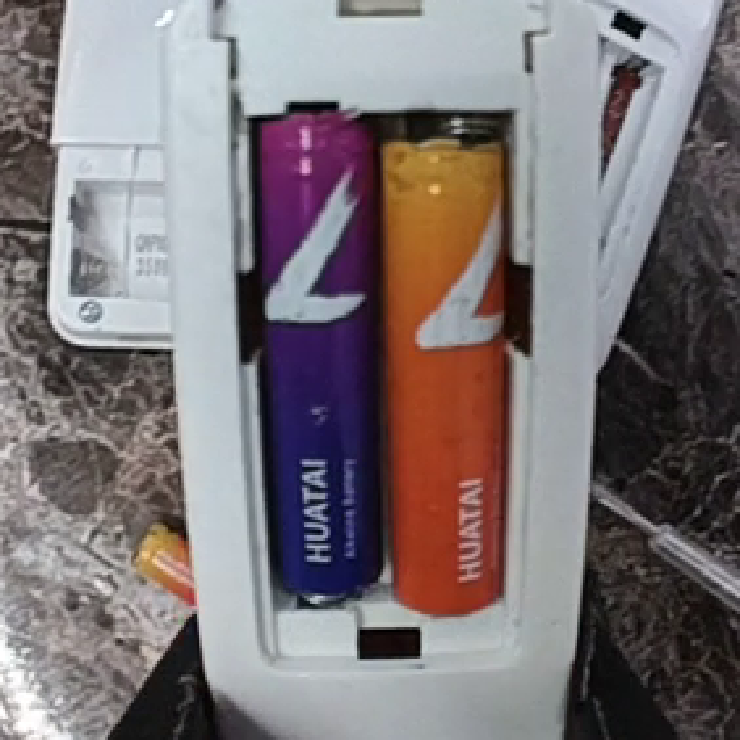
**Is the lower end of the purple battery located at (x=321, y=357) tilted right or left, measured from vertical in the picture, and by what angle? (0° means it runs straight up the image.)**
Right by 2 degrees.

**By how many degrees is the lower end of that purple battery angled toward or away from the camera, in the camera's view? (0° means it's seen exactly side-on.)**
Away by 16 degrees.

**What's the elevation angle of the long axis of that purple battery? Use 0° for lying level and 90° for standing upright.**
18 degrees.

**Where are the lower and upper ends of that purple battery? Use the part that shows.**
(x=333, y=601) and (x=313, y=113)

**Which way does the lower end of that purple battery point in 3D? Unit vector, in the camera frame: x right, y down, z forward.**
[0.03, 0.96, 0.28]

